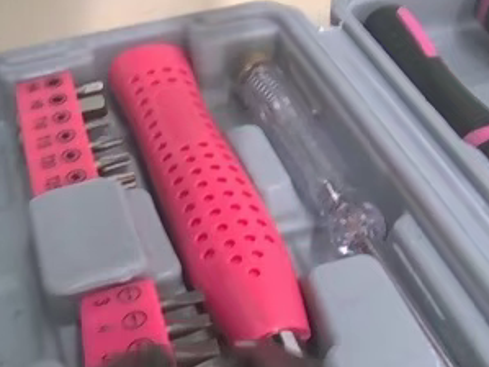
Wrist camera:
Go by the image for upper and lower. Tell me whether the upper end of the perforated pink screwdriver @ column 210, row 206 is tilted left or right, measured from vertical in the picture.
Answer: Left.
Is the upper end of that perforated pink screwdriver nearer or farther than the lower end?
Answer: Farther.
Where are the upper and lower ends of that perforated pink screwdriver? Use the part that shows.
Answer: column 136, row 46 and column 280, row 359
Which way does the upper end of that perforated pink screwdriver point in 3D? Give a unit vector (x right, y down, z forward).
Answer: [-0.35, -0.66, 0.67]
